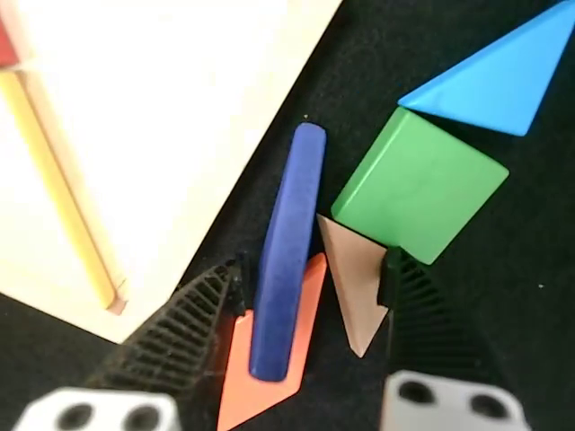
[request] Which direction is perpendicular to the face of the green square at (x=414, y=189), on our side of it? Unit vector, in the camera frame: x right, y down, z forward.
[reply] [0.02, 0.38, -0.92]
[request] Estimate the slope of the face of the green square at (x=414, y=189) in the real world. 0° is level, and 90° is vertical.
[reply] 2 degrees
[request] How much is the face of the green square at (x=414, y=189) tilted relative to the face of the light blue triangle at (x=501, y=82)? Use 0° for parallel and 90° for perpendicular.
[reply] 1 degree
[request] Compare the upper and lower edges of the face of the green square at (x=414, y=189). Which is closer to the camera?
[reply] the upper edge
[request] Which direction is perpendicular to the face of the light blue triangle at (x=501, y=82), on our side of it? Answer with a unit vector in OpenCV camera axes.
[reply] [0.01, 0.38, -0.92]
